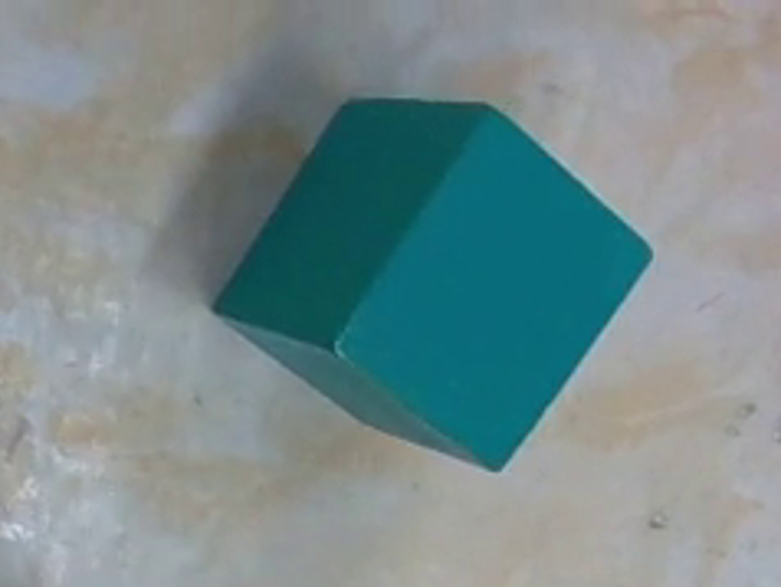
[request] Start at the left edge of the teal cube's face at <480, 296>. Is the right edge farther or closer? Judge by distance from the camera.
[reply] Farther.
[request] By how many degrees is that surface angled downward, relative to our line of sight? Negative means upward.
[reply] 10
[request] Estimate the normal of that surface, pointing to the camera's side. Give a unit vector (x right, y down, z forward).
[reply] [0.51, 0.14, -0.85]
